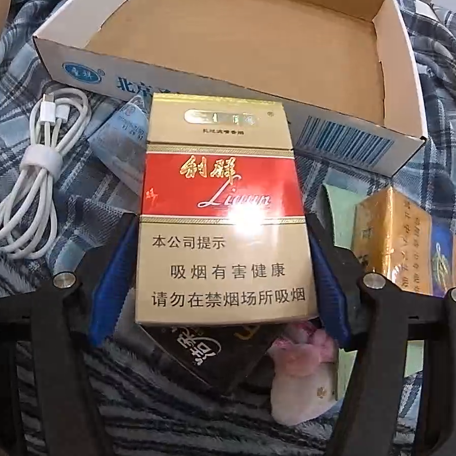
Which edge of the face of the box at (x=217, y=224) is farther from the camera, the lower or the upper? upper
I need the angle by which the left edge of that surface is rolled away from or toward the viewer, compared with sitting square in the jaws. 6° toward
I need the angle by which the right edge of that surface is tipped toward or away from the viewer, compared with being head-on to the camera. 7° away
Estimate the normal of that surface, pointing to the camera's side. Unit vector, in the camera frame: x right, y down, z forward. x=0.14, y=-0.33, z=-0.93
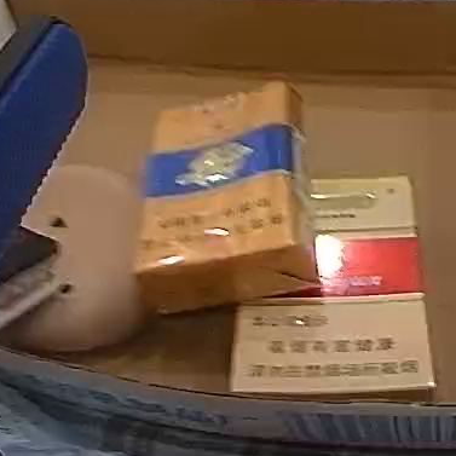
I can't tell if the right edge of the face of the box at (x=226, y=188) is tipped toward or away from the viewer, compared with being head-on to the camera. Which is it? toward
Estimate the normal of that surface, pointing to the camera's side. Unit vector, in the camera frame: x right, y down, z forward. x=-0.40, y=-0.67, z=-0.63
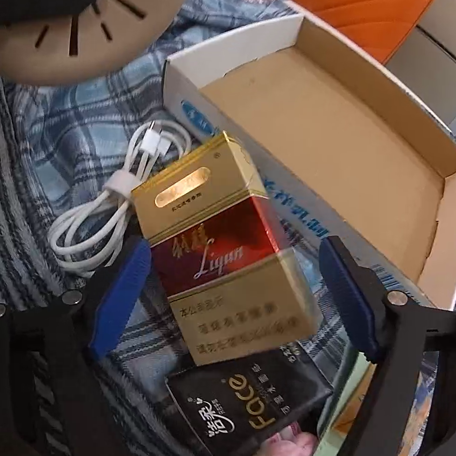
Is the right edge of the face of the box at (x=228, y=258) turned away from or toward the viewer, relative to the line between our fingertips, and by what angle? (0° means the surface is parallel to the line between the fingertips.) 22° toward
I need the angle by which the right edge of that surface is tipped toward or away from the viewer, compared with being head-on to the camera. 23° toward
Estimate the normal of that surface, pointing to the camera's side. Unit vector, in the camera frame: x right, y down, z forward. x=-0.39, y=-0.03, z=-0.92
